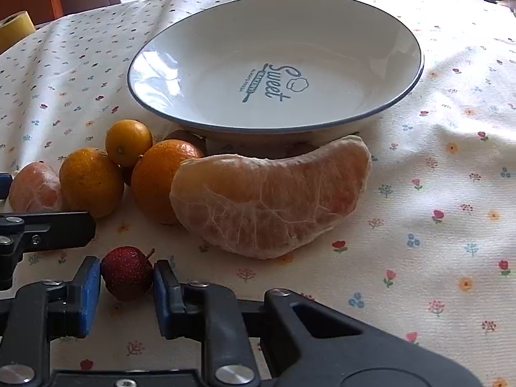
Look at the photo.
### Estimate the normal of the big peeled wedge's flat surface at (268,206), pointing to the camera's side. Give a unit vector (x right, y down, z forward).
[0.20, 0.10, -0.97]

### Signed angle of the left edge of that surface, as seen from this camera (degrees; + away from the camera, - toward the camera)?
-13

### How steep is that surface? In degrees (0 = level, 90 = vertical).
51 degrees

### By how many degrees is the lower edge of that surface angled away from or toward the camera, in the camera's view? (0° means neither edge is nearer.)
8 degrees away from the camera

